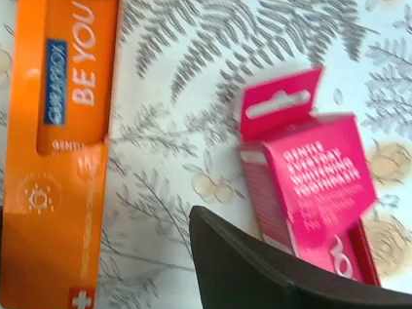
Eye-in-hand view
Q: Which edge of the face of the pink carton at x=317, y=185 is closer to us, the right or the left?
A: the left edge
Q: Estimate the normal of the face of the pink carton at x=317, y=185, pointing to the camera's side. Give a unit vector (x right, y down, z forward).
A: x=0.29, y=-0.04, z=-0.96
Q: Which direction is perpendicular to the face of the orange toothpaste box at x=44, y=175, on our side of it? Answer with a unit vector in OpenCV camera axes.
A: x=0.30, y=0.01, z=-0.95
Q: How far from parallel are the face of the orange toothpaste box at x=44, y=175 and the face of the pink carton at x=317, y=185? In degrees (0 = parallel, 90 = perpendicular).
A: 3°
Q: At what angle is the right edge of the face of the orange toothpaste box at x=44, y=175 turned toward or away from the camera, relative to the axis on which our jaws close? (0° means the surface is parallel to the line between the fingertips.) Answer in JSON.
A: {"direction": "away", "degrees": 3}
